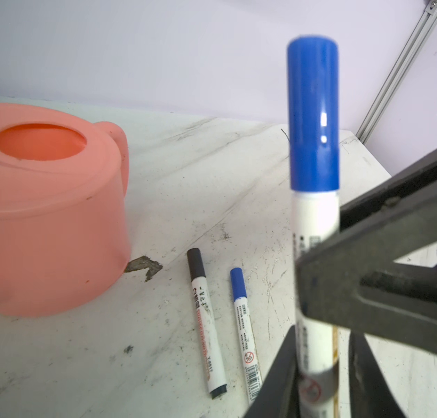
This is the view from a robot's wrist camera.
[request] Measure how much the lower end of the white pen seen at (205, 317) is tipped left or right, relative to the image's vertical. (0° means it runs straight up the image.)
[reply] right by 10°
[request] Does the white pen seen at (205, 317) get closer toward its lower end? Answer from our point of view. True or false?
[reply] true
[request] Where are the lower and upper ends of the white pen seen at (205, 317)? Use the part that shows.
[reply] (219, 396) and (193, 248)
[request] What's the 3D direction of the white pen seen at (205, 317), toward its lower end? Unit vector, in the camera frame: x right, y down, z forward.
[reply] [0.19, 0.74, -0.64]
